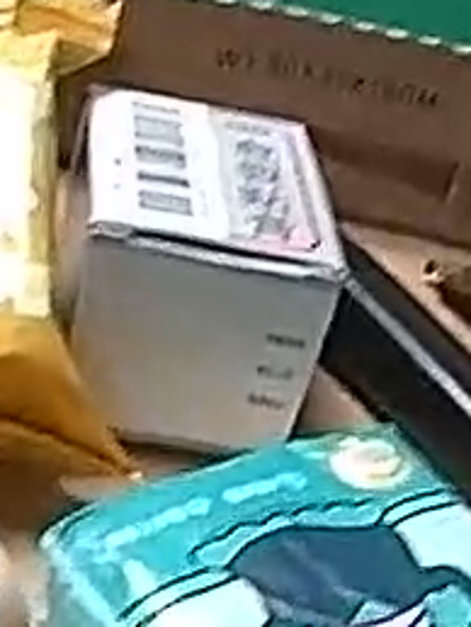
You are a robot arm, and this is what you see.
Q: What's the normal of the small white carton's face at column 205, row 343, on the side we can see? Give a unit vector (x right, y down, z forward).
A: [0.13, 0.47, -0.87]
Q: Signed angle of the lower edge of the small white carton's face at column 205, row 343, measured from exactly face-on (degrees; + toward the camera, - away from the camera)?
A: -29
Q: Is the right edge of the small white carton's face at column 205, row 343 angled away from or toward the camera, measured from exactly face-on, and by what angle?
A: away by 7°
